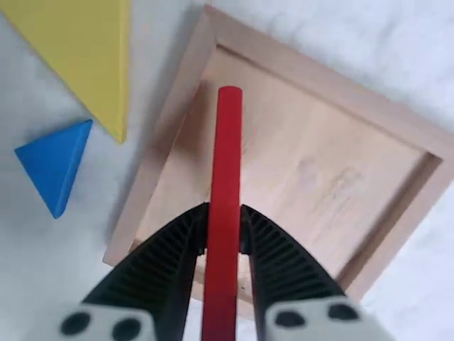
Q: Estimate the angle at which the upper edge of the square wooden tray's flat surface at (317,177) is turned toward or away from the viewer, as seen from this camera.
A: 24° toward
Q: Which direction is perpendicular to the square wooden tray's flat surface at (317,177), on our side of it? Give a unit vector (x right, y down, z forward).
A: (-0.08, 0.38, -0.92)
